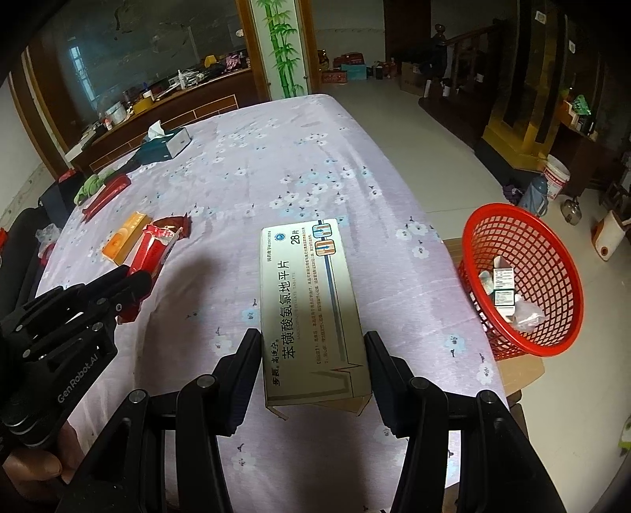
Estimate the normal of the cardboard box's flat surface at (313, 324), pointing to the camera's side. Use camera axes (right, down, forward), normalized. (-0.09, -0.60, -0.80)
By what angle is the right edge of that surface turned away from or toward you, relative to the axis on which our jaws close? Toward by 6°
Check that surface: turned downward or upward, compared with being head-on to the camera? Up
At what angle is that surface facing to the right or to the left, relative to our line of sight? Left by 6°
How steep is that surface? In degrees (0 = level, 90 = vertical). 2°
